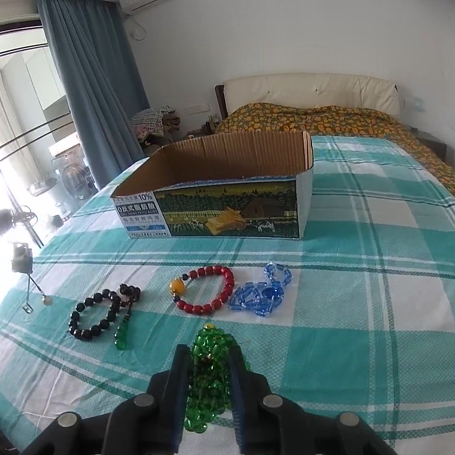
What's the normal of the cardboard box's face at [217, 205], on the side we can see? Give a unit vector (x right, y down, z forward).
(-0.27, 0.58, -0.77)
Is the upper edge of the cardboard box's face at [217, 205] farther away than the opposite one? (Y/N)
N
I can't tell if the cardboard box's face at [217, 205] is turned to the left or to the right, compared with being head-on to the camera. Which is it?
left
